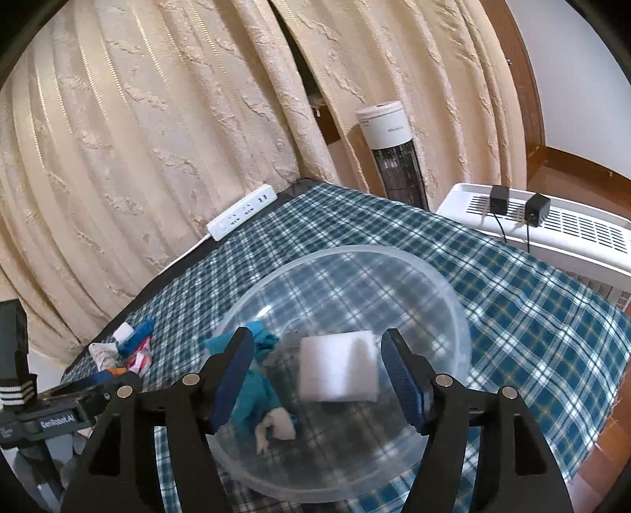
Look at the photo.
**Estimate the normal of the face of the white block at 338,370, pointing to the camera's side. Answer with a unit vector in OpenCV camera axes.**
x=-0.25, y=-0.58, z=-0.77

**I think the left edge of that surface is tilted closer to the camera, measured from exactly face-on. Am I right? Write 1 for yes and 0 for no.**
0

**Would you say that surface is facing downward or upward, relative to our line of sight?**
Upward.

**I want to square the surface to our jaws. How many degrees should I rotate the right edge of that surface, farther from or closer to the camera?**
Turn it farther from the camera by 14°.

